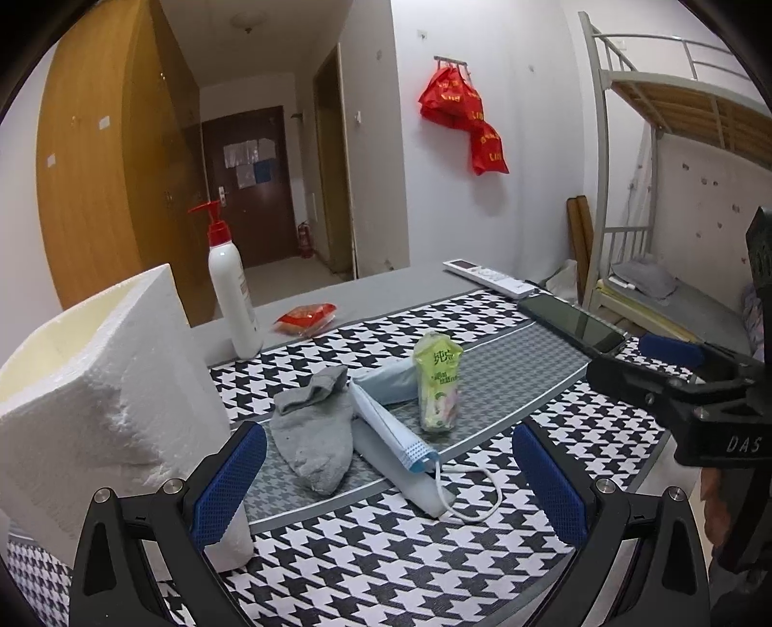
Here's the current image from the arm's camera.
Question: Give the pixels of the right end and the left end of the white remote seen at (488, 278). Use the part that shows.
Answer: (532, 296) and (443, 261)

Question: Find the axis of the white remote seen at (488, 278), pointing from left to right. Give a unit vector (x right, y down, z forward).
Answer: (0.51, 0.35, -0.79)

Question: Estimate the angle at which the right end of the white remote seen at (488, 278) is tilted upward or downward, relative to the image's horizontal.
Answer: 21° downward

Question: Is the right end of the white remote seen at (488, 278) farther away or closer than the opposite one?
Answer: closer

